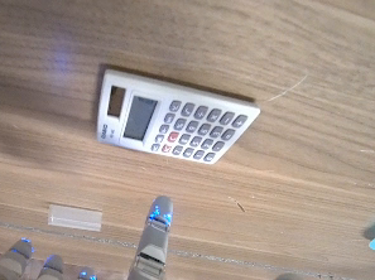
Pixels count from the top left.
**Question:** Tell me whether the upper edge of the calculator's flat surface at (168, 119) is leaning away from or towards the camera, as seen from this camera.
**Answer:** Towards

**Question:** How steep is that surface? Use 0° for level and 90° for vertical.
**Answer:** 4°

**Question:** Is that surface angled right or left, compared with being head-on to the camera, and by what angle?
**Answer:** Left by 3°

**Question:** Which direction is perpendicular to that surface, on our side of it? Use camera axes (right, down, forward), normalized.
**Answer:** (0.00, 0.78, -0.62)

